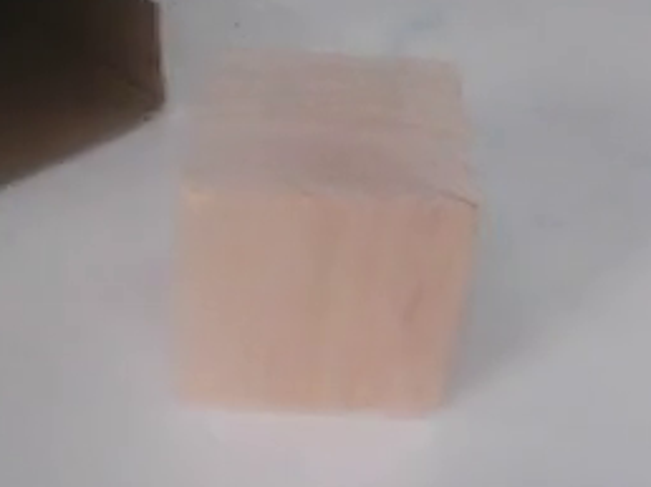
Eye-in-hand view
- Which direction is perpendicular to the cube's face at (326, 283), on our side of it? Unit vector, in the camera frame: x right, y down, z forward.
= x=0.02, y=0.58, z=-0.81
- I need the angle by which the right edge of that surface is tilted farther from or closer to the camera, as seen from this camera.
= farther by 2°
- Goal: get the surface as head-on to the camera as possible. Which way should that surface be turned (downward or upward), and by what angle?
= turn it up by 37°
